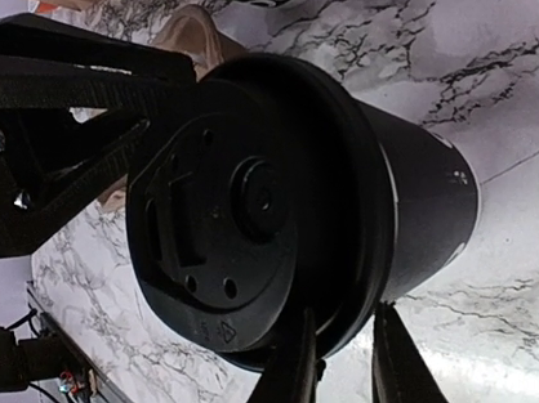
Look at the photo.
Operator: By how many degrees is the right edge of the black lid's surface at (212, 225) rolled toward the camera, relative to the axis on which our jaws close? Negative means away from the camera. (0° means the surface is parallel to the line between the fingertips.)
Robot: 35
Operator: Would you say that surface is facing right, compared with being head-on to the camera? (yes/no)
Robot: No
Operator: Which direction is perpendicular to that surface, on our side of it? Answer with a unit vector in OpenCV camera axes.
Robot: (-0.70, 0.04, -0.72)
